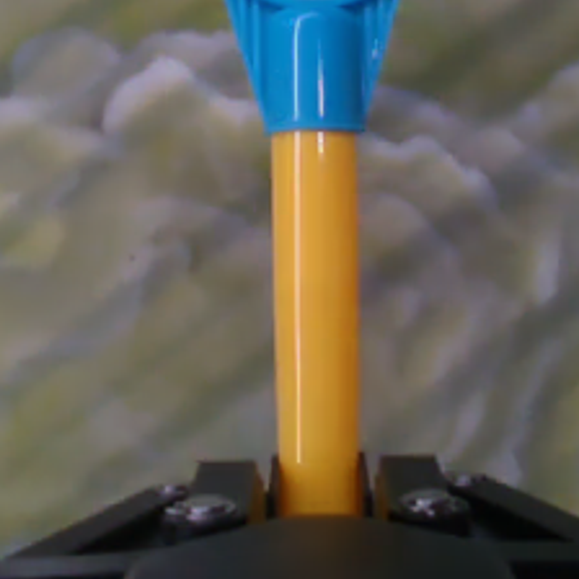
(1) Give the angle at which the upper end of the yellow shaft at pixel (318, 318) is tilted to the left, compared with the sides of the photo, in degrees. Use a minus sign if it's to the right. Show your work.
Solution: Ends: upper (315, 132); lower (321, 514)
Result: 1
